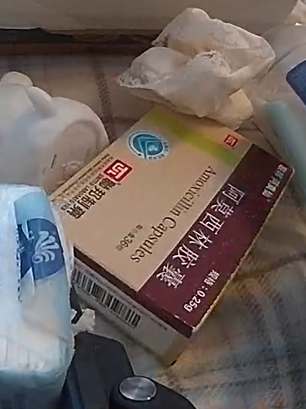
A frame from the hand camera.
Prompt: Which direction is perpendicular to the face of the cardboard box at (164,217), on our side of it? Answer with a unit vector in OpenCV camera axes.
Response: (0.21, -0.64, -0.74)

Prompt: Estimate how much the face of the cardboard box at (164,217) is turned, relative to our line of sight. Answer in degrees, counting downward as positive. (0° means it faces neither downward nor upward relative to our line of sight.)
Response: -40

